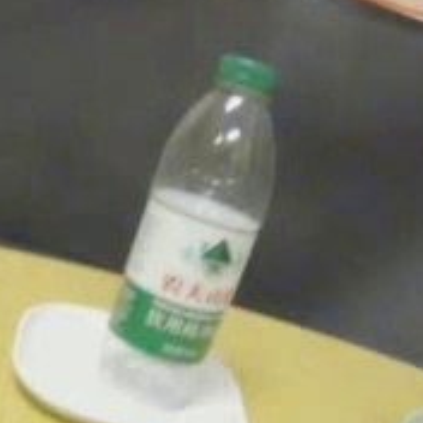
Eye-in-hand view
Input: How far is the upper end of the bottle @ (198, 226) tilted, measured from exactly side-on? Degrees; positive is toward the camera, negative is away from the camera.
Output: 6
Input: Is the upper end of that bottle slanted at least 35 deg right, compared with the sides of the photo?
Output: Nope
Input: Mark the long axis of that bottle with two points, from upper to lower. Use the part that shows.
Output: (245, 57) and (138, 396)
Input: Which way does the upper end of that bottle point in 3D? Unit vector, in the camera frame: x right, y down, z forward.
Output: (0.30, -0.95, -0.07)
